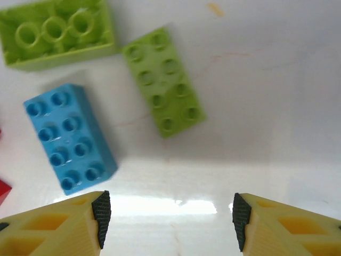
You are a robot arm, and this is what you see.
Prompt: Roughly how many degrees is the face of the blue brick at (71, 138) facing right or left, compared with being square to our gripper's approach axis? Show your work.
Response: Normal (right, down, forward): [0.00, 0.09, -1.00]
Fingers: [0.01, -0.45, 0.89]
Result: 0 deg

